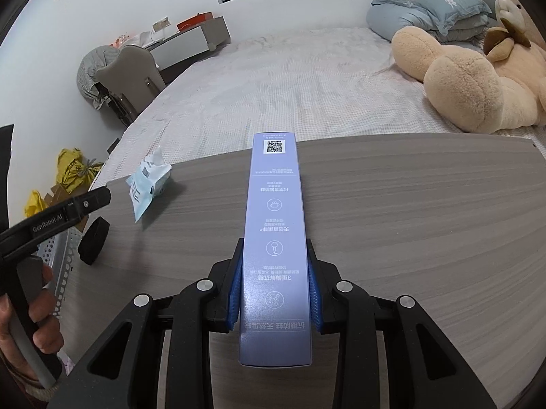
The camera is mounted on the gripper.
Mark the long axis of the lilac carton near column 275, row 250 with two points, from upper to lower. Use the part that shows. column 275, row 132 and column 275, row 367
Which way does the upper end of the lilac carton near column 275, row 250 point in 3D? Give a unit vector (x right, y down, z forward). (0.01, -0.82, 0.58)
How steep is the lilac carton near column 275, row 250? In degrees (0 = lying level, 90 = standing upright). 0 degrees
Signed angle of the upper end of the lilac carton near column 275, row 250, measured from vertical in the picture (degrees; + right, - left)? 0
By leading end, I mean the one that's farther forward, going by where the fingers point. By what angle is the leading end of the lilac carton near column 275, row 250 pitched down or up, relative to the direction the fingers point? up by 38 degrees
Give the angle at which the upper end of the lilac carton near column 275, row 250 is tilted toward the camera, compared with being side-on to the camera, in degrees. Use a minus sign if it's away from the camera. -32
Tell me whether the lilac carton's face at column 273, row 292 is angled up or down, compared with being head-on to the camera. up
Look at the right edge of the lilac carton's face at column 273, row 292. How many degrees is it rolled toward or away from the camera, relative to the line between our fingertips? toward the camera by 4 degrees
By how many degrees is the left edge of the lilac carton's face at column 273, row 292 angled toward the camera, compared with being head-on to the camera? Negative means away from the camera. -4
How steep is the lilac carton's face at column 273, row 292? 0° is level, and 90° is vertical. 10 degrees
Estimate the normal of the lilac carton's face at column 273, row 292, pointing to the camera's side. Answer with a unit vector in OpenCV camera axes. (-0.07, -0.59, -0.80)
